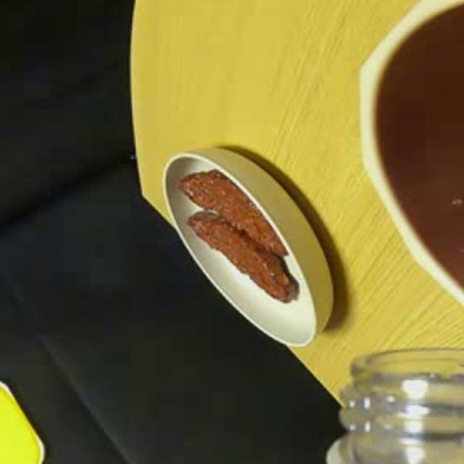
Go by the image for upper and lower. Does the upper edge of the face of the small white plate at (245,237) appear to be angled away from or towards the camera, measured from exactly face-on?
Towards
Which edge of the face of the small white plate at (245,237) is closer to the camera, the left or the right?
Right
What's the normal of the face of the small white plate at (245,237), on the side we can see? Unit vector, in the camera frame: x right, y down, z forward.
[-0.78, 0.48, -0.39]
